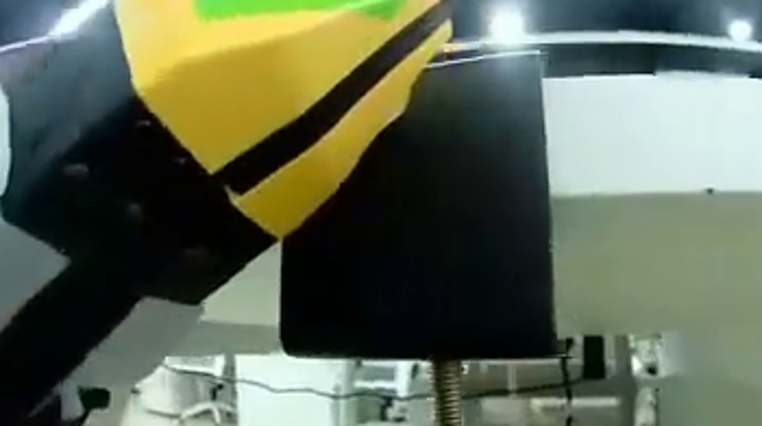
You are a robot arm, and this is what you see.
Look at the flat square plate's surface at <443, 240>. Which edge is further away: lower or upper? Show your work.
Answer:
Normal (right, down, forward): (-0.38, -0.24, -0.89)
Result: Upper.
